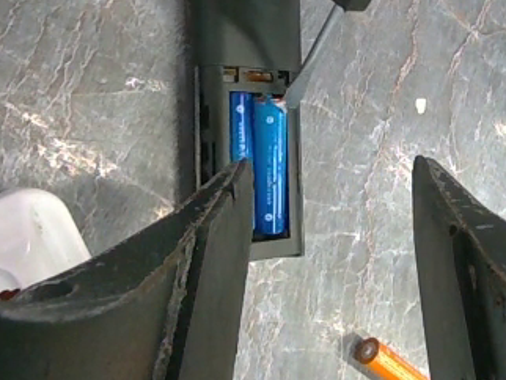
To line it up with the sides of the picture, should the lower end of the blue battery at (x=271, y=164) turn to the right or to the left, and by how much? 0 degrees
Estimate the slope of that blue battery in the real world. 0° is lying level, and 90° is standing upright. 4 degrees
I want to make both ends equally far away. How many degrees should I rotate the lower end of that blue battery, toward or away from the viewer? Turn it toward the viewer by 3 degrees
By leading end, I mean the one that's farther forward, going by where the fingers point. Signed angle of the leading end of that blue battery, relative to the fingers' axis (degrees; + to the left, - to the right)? 0
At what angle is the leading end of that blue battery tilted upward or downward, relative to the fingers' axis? Up by 36 degrees
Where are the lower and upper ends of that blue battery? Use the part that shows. (x=271, y=234) and (x=270, y=96)
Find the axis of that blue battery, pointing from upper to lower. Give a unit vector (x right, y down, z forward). x=0.01, y=1.00, z=0.08
